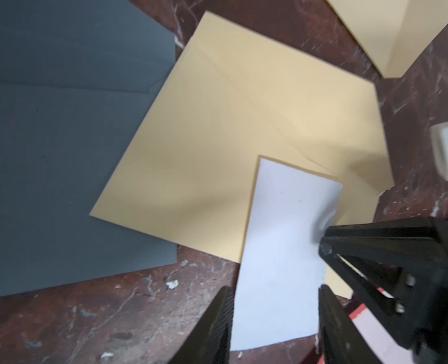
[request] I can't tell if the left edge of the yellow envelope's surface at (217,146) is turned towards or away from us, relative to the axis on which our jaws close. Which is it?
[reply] Towards us.
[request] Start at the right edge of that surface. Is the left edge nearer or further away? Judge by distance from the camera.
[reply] Nearer.
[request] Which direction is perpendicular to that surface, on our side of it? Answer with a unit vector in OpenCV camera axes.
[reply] x=0.28, y=0.04, z=-0.96
